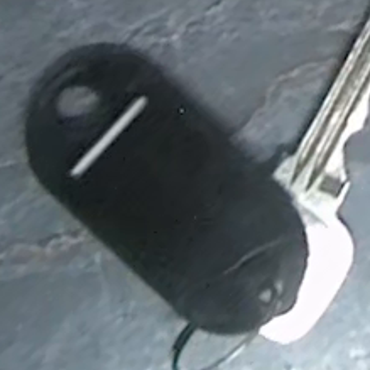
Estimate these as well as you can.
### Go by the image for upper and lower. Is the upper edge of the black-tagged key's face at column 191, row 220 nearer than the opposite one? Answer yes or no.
Yes.

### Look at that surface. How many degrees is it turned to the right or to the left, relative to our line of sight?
Left by 1°.

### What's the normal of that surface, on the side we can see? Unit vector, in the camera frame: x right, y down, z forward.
[-0.03, 0.30, -0.95]

